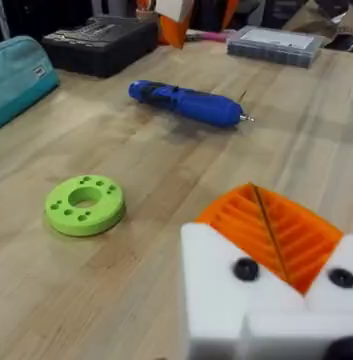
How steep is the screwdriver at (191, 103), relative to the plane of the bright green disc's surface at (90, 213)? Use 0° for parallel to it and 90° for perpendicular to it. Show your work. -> Ends: left (129, 86); right (253, 121)
Axis, right to left (right, down, forward): [-0.83, -0.33, 0.45]
Other normal: [0.00, -0.79, -0.62]
Result: 1 degree
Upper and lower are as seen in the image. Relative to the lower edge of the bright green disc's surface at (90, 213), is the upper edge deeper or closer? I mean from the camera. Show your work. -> Normal (right, down, forward): [0.00, -0.79, -0.62]
Result: Deeper
